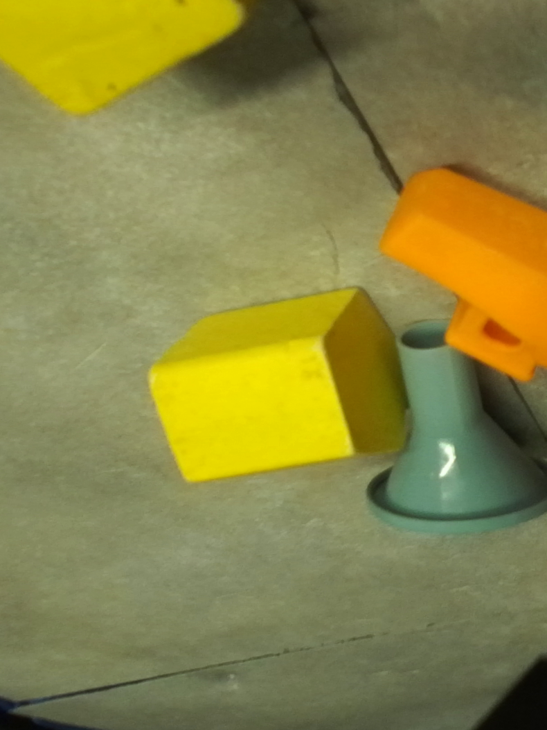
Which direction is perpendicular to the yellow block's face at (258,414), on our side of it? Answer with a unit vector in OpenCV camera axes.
(-0.45, 0.28, -0.85)
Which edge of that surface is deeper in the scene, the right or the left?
left
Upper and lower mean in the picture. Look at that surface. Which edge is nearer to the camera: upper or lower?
upper
